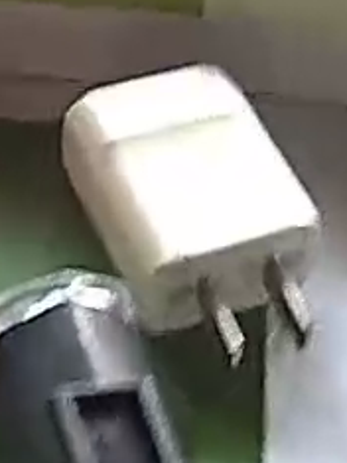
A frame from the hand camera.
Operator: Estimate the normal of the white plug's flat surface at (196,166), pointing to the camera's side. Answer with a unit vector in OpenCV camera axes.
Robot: [0.12, -0.63, -0.77]
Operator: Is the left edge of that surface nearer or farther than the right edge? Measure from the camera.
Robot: Nearer.
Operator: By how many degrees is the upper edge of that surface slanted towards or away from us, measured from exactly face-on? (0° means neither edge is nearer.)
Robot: Away from us by 42°.
